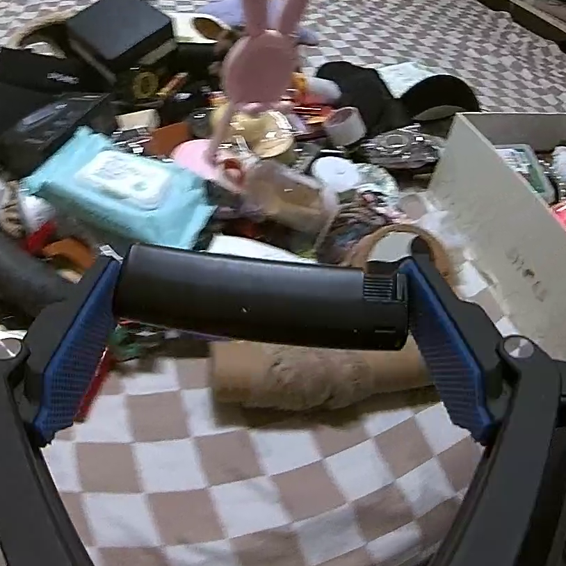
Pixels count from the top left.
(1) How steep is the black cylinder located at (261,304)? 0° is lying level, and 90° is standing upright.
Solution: 10°.
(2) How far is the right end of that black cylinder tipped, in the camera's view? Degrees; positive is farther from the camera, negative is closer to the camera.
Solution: -7
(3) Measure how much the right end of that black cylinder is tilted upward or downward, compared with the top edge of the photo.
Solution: 8° downward.
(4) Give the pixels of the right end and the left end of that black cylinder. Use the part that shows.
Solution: (407,319) and (117,276)
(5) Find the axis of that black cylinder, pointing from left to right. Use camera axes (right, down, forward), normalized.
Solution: (0.99, 0.14, -0.07)
